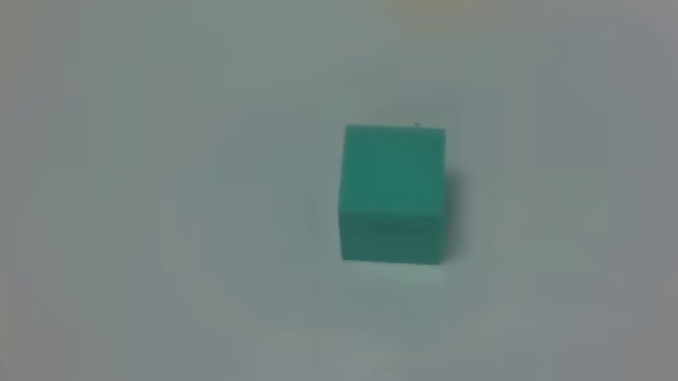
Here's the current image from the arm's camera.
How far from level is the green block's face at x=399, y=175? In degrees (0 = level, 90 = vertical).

2°

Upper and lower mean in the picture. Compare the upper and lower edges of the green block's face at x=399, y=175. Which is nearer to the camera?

lower

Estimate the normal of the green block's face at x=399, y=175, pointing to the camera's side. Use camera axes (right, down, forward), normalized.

x=-0.01, y=-0.53, z=-0.85

